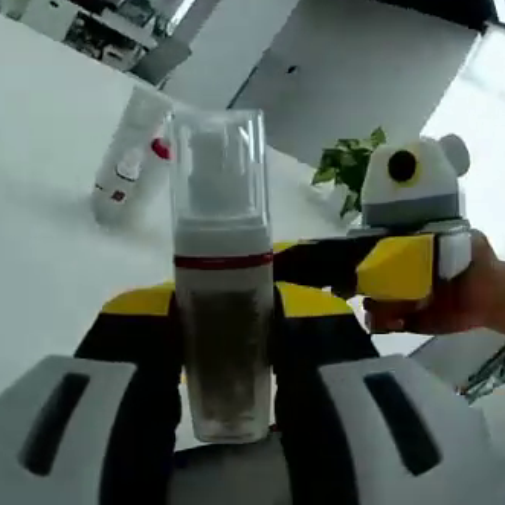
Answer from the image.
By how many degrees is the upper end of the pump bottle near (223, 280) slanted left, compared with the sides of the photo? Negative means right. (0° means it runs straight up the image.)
2

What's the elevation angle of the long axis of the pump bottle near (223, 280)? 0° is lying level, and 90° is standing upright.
49°.

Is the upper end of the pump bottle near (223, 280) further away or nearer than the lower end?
Nearer.

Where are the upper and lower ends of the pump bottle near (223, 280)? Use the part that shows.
(218, 111) and (231, 444)

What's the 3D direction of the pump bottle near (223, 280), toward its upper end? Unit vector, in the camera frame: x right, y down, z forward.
[-0.03, -0.97, -0.24]

